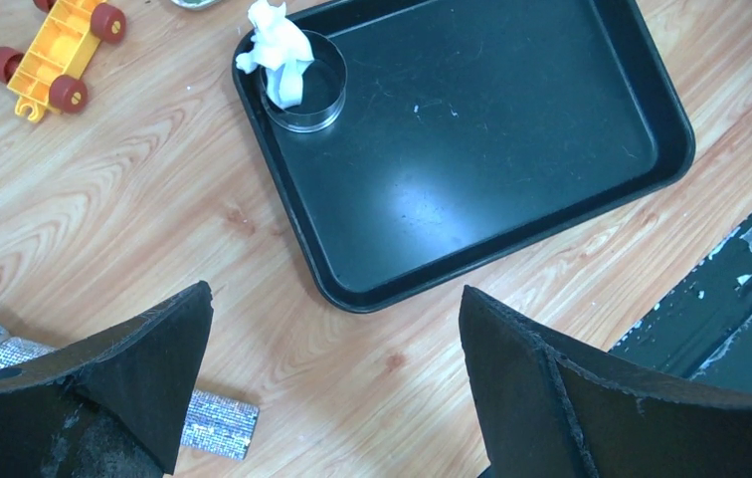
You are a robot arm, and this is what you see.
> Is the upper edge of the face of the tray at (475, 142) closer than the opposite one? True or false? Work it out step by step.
Normal (right, down, forward): (0.16, -0.08, -0.98)
Result: False
